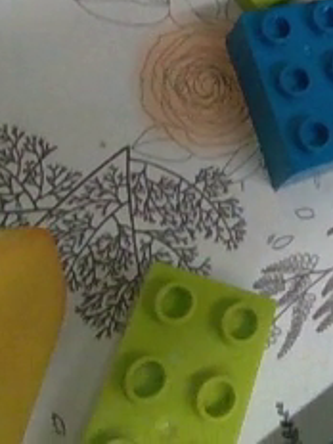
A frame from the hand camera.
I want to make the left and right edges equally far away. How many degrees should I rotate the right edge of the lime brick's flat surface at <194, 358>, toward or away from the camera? turn it 10 deg toward the camera
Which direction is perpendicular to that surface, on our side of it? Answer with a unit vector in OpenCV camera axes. x=0.14, y=-0.19, z=-0.97
